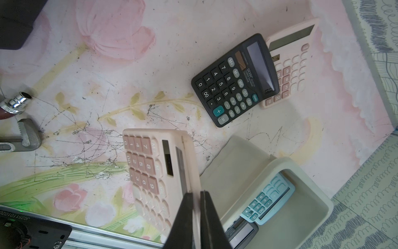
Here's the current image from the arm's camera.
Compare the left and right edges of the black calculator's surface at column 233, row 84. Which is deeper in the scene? The right edge
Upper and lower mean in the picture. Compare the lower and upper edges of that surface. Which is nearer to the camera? The upper edge
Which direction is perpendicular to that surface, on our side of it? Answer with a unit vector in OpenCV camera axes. x=0.17, y=0.43, z=-0.89
